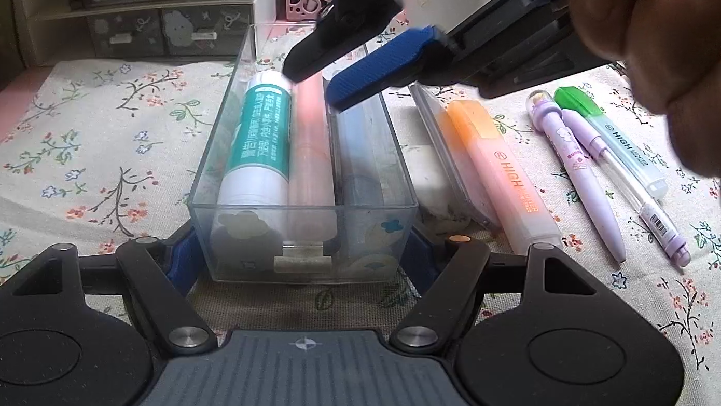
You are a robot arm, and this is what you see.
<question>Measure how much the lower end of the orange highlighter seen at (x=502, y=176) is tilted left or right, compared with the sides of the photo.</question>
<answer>right by 27°</answer>
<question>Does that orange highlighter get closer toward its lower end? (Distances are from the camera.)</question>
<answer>yes</answer>
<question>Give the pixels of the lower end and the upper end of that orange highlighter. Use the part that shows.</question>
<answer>(x=540, y=257) and (x=458, y=97)</answer>
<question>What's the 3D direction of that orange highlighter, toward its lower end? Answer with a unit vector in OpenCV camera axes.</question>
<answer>[0.09, 0.72, -0.69]</answer>
